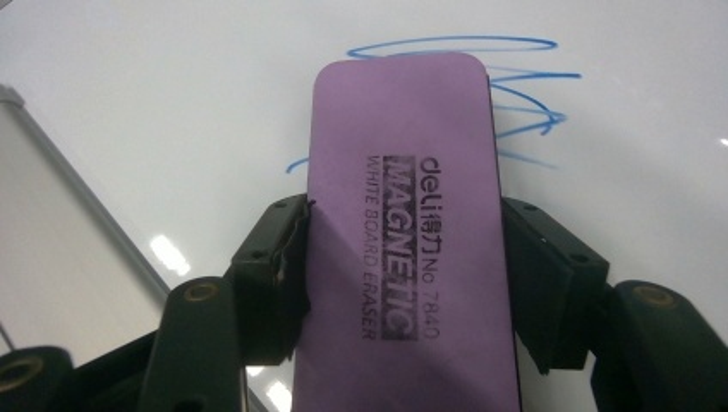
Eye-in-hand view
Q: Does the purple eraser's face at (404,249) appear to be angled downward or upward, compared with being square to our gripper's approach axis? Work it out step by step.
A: Normal (right, down, forward): [-0.11, -0.24, -0.96]
Fingers: [-0.01, -0.29, 0.96]
Result: Up
